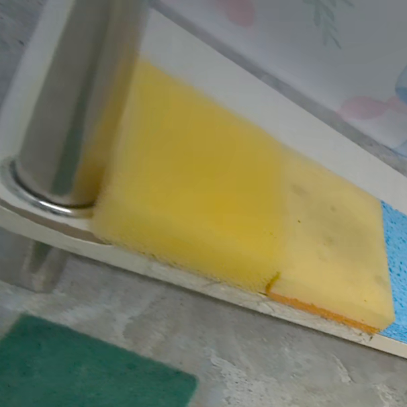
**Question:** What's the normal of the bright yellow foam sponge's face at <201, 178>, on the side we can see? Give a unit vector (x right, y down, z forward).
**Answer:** [0.40, -0.64, -0.66]

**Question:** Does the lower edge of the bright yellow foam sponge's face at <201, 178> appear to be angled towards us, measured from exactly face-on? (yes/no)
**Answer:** yes

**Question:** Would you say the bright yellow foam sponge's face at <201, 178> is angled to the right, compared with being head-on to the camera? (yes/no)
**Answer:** yes

